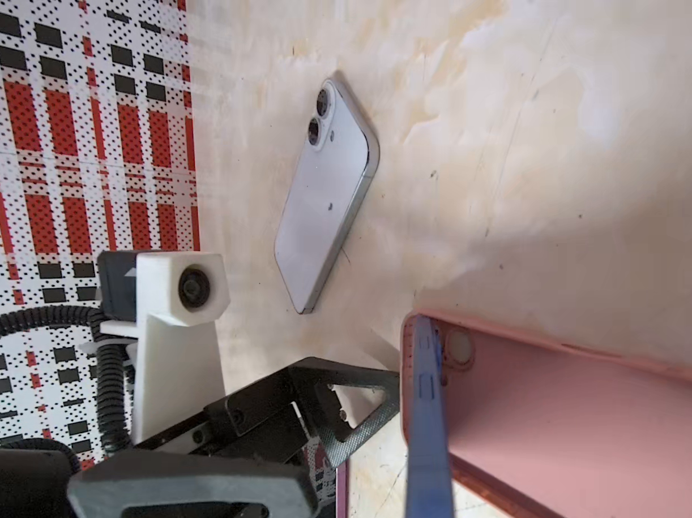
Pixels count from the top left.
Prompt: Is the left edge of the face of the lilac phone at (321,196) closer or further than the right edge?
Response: further

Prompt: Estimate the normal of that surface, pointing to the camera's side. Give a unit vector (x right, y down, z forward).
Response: [-0.86, 0.03, -0.51]

